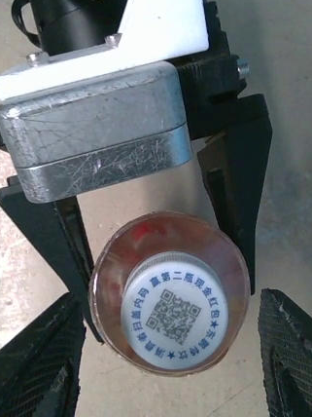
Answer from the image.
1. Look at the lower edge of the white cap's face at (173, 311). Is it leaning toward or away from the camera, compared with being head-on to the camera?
Away.
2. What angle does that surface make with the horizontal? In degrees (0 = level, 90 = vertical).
13°.
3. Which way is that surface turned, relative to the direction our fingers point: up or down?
Up.
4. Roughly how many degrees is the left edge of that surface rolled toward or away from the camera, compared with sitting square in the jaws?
2° toward.
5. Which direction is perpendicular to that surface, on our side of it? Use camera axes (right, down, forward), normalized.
(-0.02, 0.11, -0.99)
